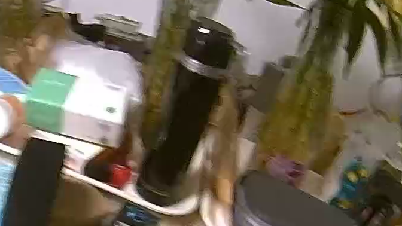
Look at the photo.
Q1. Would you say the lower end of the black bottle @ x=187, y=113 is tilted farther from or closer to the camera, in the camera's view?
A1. farther

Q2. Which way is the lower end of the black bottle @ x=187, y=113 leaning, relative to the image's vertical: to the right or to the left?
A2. left

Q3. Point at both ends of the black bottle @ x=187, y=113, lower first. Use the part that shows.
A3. x=150, y=202 and x=217, y=22

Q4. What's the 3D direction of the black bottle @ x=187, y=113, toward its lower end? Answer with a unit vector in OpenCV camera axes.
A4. [-0.37, 0.84, 0.40]

